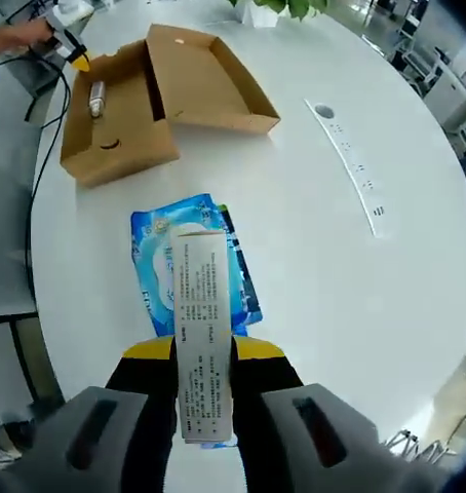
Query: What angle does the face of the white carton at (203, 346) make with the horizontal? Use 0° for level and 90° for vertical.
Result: 7°
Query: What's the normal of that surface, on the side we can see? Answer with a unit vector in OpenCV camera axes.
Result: [0.06, -0.29, -0.95]
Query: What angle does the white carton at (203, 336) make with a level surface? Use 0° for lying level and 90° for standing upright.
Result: 6°
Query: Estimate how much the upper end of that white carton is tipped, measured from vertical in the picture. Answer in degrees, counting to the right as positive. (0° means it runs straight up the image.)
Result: -2
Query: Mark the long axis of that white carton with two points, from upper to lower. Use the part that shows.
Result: (200, 223) and (206, 445)
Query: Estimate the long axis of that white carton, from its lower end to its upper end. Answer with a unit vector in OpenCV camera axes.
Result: [-0.07, -0.96, 0.27]
